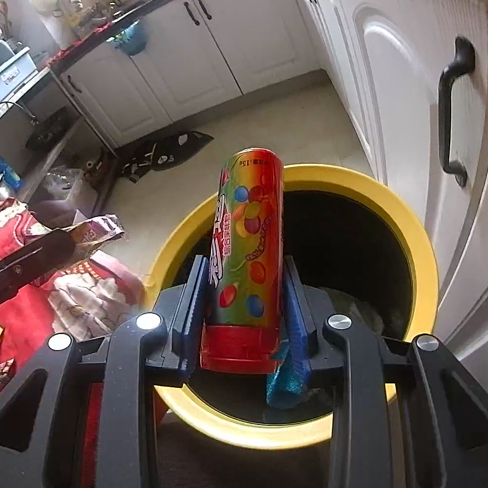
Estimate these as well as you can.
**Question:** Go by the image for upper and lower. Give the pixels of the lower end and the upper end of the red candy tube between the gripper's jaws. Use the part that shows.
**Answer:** (240, 374) and (252, 147)

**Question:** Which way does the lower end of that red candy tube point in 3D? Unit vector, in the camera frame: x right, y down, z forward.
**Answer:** (-0.06, 0.96, -0.29)

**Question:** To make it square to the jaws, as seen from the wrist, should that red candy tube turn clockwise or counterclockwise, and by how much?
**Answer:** Turn it counterclockwise by 4°

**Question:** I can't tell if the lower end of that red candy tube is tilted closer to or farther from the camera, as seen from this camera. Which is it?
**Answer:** Closer to the camera

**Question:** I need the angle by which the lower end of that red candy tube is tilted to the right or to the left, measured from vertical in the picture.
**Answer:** To the left by 3°

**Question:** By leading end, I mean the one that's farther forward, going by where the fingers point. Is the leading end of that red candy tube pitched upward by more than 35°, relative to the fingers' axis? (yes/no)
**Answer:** Yes

